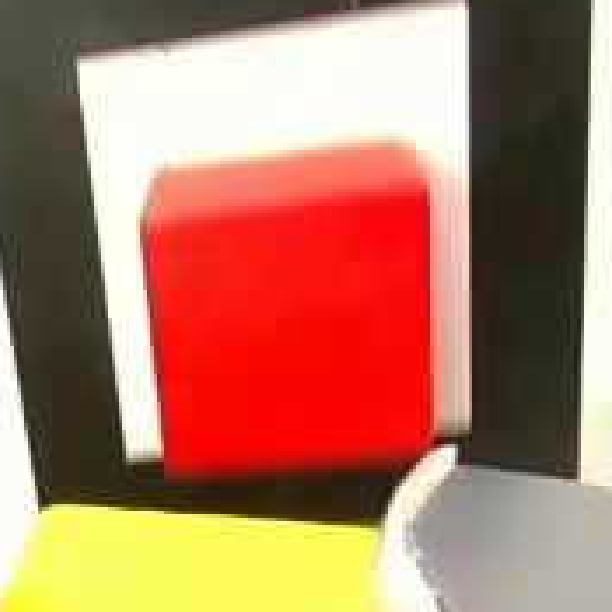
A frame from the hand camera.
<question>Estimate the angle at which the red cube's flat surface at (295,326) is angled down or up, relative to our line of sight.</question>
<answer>down by 12 degrees</answer>
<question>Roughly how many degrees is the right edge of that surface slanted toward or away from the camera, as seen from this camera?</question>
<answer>away from the camera by 3 degrees</answer>
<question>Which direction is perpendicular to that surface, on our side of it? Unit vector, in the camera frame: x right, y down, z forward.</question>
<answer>[0.05, 0.20, -0.98]</answer>
